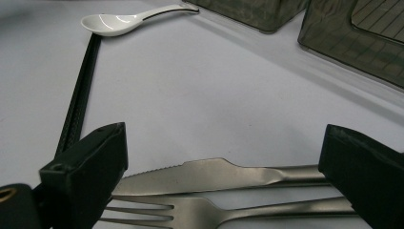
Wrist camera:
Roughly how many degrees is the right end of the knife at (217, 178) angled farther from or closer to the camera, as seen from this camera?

5 degrees closer to the camera

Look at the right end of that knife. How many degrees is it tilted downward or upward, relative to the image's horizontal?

2 degrees upward

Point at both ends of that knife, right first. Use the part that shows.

(327, 173) and (113, 182)

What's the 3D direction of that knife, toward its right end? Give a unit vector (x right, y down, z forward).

[0.99, -0.08, -0.12]

